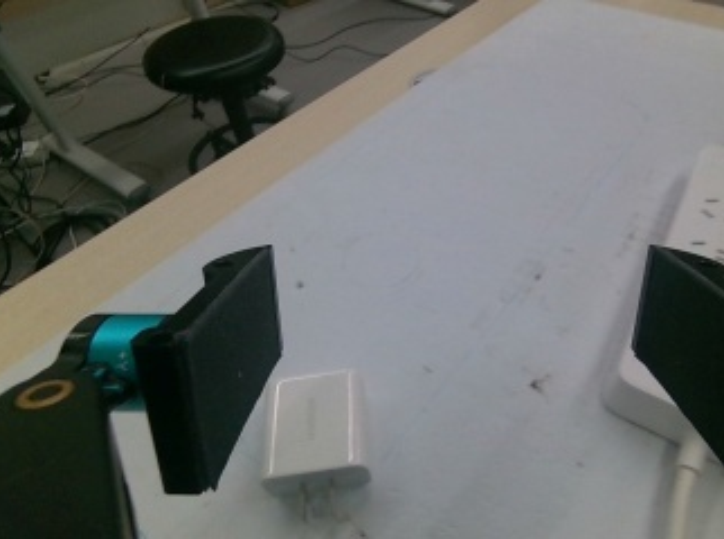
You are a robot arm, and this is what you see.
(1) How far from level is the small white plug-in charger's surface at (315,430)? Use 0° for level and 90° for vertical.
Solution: 1 degree.
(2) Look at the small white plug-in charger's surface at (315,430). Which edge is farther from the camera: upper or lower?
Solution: The upper edge.
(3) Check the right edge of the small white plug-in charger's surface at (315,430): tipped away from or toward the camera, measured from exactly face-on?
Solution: Toward the camera.
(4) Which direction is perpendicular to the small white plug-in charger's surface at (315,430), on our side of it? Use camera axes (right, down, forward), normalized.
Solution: (-0.12, -0.66, -0.74)
